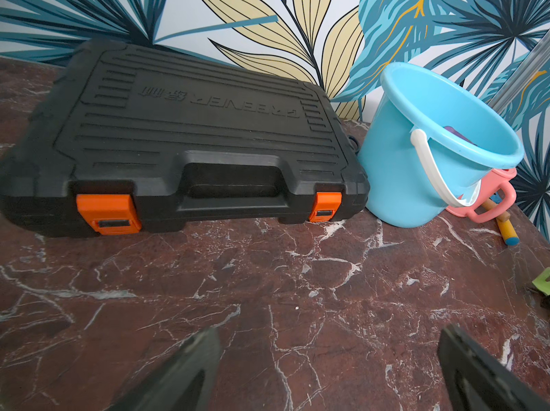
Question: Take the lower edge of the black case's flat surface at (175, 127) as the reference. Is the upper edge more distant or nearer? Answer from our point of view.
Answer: more distant

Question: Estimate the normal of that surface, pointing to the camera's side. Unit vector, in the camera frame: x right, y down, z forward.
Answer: [0.16, -0.62, -0.77]

